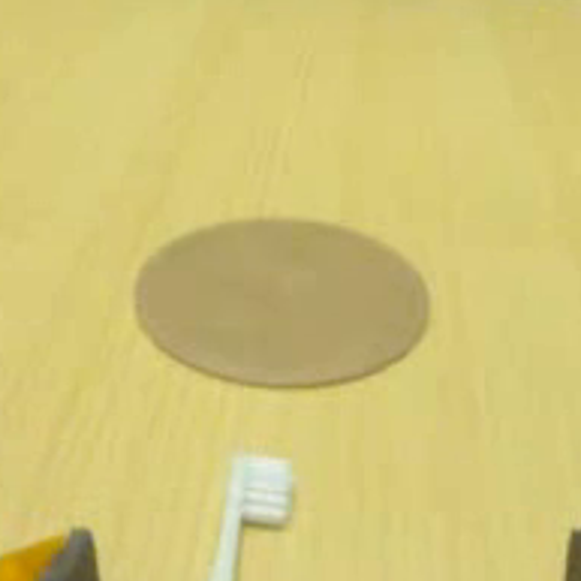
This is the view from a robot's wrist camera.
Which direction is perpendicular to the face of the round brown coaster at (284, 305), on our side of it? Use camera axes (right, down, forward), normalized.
x=0.07, y=-0.80, z=-0.60
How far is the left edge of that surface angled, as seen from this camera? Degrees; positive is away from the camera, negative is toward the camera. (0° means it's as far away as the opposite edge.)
-6
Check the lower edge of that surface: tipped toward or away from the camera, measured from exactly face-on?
Toward the camera
